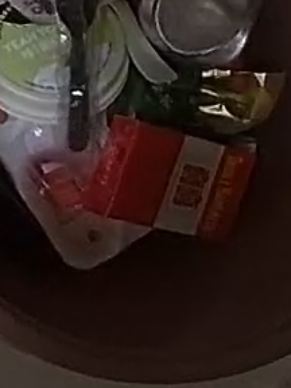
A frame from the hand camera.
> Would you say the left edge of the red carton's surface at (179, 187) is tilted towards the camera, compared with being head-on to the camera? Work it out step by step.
Normal (right, down, forward): x=0.55, y=0.23, z=-0.80
Result: yep
